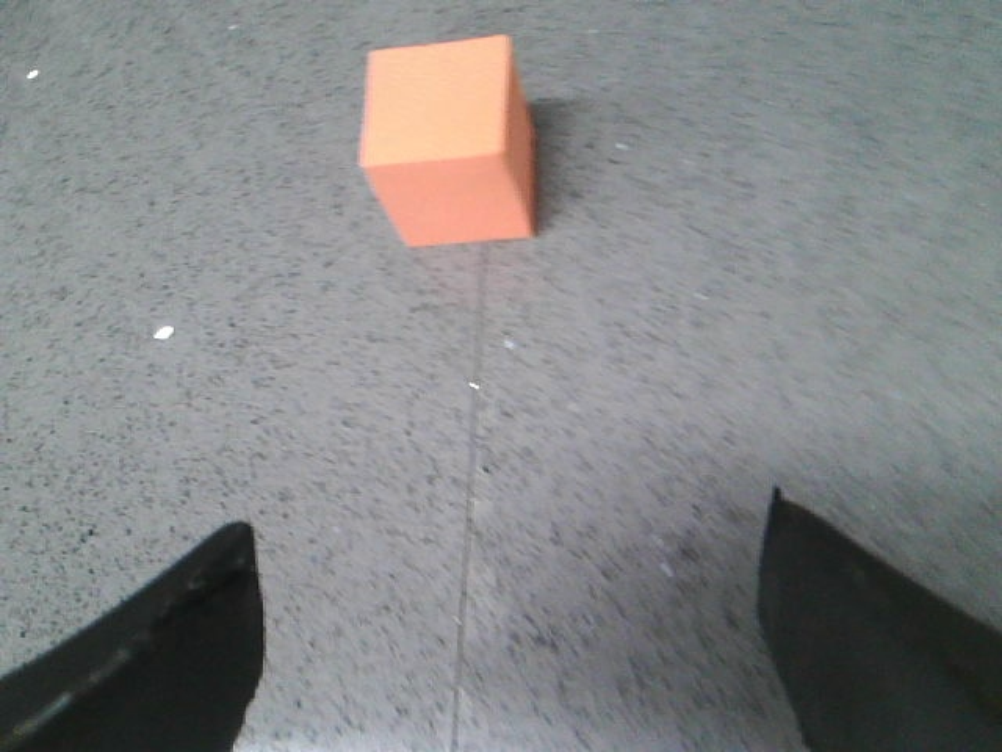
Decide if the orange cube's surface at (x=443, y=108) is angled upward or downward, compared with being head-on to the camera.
upward
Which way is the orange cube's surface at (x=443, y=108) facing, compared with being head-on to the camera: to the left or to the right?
to the left
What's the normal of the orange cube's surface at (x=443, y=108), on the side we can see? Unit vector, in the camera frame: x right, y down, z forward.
[-0.18, -0.37, -0.91]
